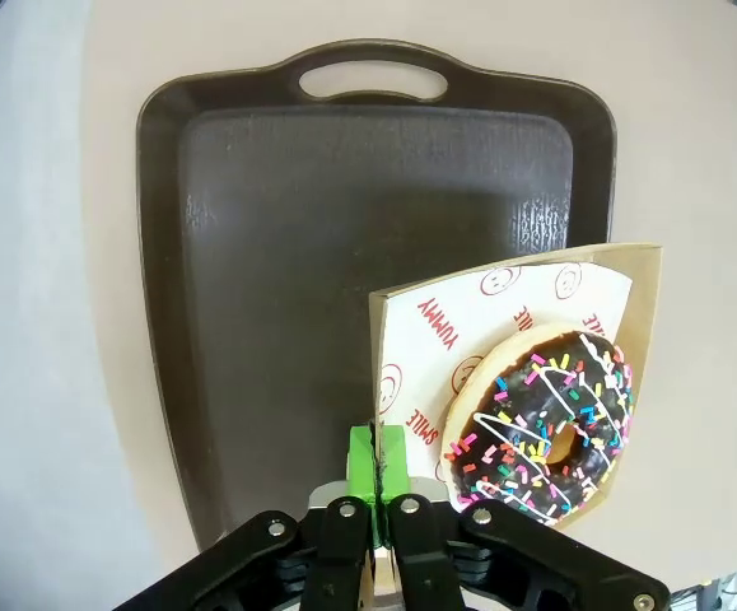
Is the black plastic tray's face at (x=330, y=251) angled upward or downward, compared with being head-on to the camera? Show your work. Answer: Normal (right, down, forward): [-0.06, 0.28, -0.96]
Result: down
